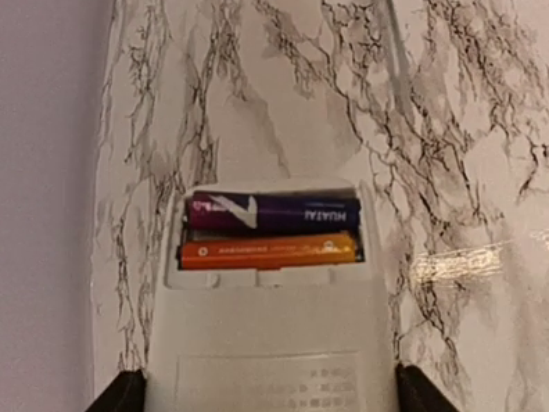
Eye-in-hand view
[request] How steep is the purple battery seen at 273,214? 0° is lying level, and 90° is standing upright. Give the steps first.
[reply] Ends: right 359,215; left 187,212
Axis, left to right (right, down, forward): x=1.00, y=0.02, z=-0.03
Up: x=-0.66, y=-0.13, z=-0.74
Result: 40 degrees
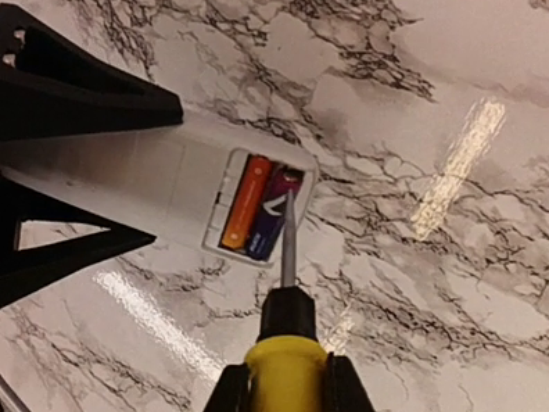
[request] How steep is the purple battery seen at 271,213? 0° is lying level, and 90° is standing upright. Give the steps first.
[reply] Ends: upper 287,166; lower 255,259
Axis, lower to upper (right, down, forward): x=0.28, y=-0.82, z=-0.50
Up: x=-0.26, y=-0.07, z=-0.96
Result: 28 degrees
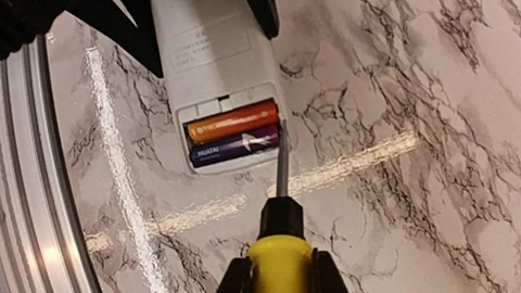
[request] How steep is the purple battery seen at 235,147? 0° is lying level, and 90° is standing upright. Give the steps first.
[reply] Ends: right 280,134; left 190,159
Axis, left to right (right, down, forward): x=0.95, y=-0.27, z=-0.17
Up: x=0.01, y=-0.12, z=-0.99
Result: 12 degrees
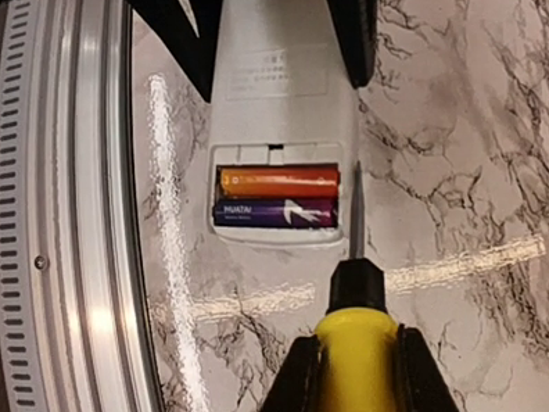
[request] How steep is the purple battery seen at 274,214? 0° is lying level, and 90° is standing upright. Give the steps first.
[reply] Ends: left 212,213; right 336,213
Axis, right to left (right, down, forward): x=-0.95, y=0.01, z=0.31
Up: x=-0.10, y=-0.16, z=-0.98
Result: 12 degrees
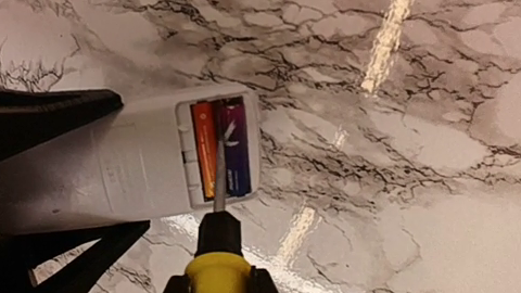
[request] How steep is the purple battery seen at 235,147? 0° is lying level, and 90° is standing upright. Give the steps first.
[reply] Ends: upper 229,98; lower 241,196
Axis, lower to upper (right, down, forward): x=-0.09, y=-0.92, z=-0.37
Up: x=-0.25, y=0.10, z=-0.96
Result: 17 degrees
